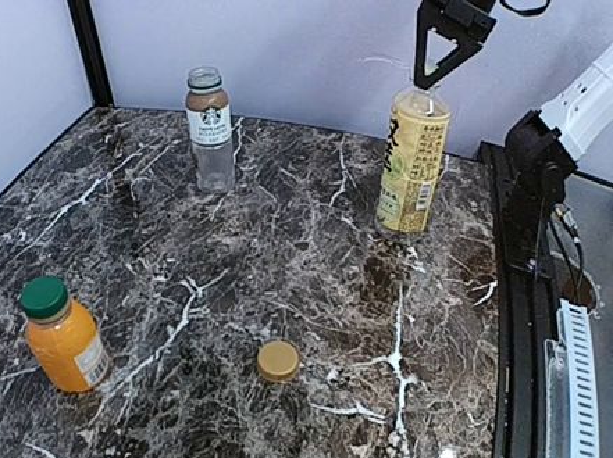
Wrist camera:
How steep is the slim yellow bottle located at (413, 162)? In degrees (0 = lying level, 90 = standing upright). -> 88°
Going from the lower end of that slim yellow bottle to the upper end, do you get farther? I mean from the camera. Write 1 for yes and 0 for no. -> 0
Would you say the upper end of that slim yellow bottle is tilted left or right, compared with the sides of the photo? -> Right
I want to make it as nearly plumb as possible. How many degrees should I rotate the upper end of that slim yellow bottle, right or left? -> 0°
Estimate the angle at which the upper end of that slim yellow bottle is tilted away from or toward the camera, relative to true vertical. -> Away by 2°
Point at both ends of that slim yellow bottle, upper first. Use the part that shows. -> (425, 90) and (398, 232)
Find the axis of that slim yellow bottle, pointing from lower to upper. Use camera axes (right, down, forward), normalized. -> (0.07, -0.78, -0.62)
